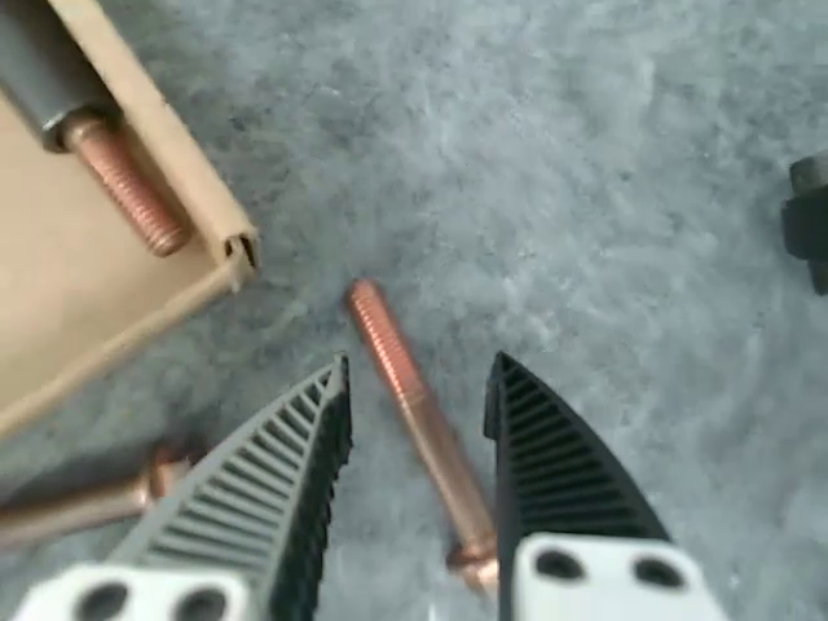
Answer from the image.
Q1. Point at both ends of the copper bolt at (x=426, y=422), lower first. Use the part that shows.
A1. (x=503, y=580) and (x=356, y=281)

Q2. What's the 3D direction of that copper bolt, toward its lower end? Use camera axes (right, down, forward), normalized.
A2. [0.45, 0.89, -0.06]

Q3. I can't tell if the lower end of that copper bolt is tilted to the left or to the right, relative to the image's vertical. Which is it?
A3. Right.

